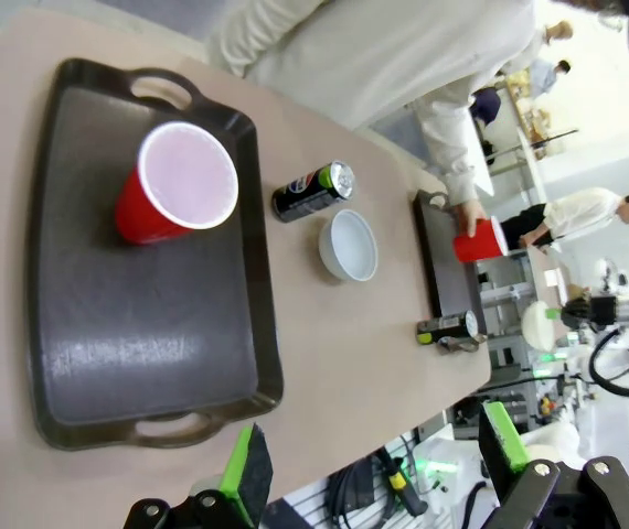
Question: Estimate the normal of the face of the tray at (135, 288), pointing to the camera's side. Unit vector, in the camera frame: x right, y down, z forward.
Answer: (0.74, -0.22, -0.64)

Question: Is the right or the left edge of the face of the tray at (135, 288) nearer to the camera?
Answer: left

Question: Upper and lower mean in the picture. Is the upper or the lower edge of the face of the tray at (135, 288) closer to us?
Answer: lower

